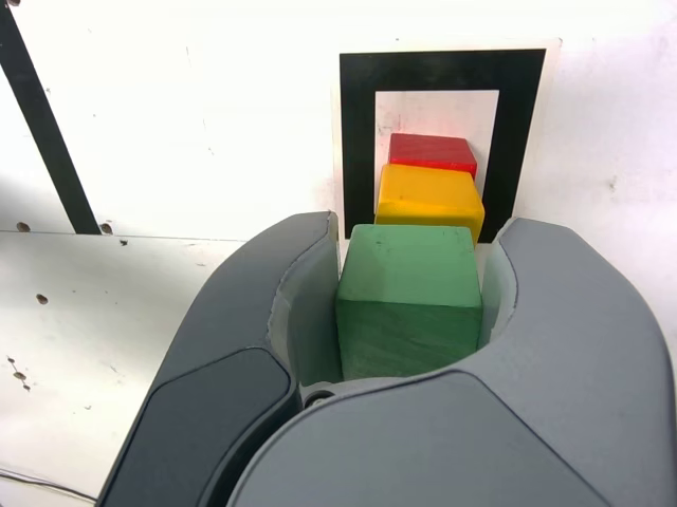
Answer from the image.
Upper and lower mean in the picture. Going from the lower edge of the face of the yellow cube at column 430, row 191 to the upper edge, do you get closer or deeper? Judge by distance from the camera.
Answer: Deeper
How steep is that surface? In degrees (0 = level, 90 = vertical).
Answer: 87 degrees
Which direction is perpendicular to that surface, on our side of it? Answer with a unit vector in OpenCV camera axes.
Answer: [0.02, -0.82, -0.57]
